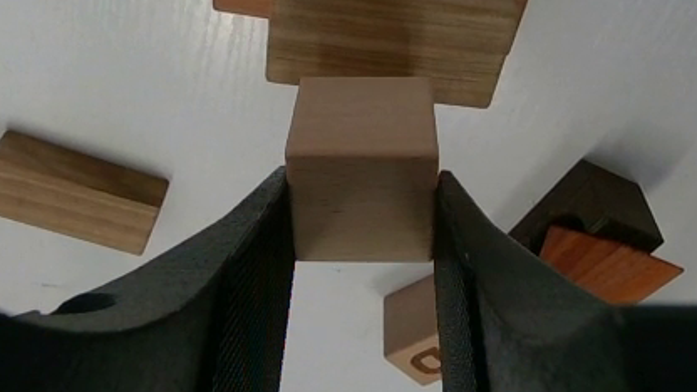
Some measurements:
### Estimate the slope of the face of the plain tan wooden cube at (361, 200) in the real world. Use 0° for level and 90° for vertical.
4 degrees

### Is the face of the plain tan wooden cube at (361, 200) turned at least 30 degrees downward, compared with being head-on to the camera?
yes

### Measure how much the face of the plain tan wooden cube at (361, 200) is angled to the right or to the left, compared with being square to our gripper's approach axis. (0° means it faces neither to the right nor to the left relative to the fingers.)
0 degrees

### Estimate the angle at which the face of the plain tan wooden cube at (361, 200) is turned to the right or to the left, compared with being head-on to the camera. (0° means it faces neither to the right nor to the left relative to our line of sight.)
4 degrees left

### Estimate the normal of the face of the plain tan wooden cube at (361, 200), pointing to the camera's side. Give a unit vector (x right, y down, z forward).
x=-0.06, y=0.68, z=-0.73

